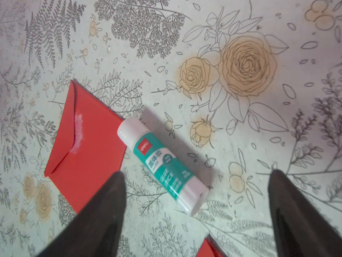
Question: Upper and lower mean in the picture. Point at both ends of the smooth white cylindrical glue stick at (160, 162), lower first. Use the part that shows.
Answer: (201, 205) and (121, 122)

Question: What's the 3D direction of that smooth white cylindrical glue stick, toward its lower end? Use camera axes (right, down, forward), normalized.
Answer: (0.69, 0.55, -0.47)

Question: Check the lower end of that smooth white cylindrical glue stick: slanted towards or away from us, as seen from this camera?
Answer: Towards us

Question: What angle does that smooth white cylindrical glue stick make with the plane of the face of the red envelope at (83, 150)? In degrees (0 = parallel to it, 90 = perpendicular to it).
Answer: 4°

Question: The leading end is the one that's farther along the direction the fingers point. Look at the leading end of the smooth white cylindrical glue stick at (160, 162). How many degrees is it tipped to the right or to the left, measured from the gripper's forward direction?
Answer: 49° to the left

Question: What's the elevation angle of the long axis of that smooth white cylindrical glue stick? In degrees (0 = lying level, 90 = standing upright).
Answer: 2°

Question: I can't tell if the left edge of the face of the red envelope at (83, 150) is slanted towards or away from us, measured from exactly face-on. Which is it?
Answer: Away from us

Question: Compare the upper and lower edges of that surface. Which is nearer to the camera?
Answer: The upper edge

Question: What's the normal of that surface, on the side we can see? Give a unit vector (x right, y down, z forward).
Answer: (-0.58, 0.15, -0.80)

